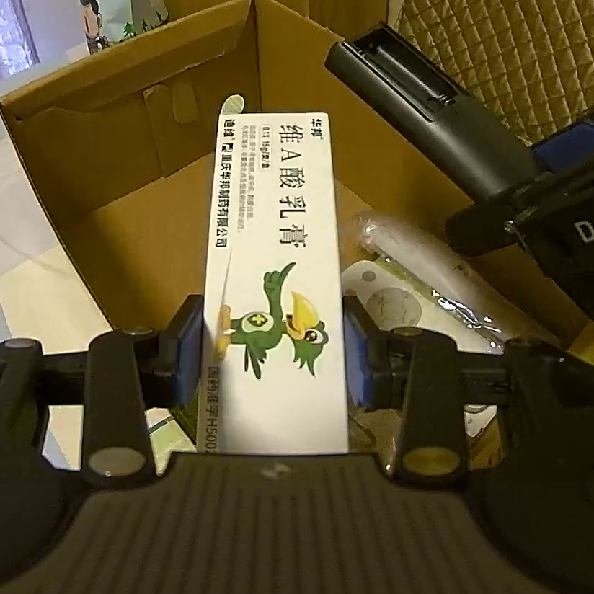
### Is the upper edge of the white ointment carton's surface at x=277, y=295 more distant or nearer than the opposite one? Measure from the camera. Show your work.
Normal (right, down, forward): x=0.02, y=-0.41, z=-0.91
Result: more distant

